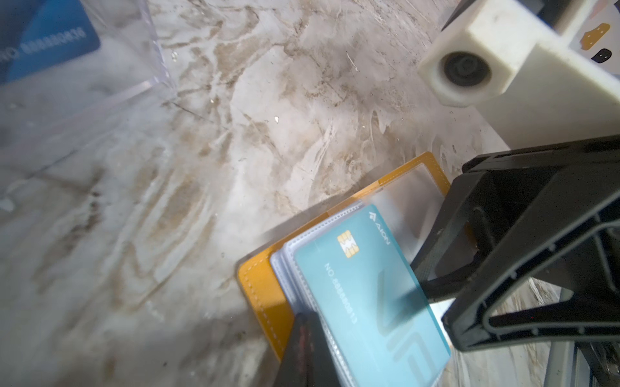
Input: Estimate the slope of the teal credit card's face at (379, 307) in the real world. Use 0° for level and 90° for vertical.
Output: 7 degrees.
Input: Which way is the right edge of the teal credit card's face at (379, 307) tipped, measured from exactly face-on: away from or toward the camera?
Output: Away.
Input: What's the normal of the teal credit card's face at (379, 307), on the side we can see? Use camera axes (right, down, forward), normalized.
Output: [0.40, -0.31, -0.86]
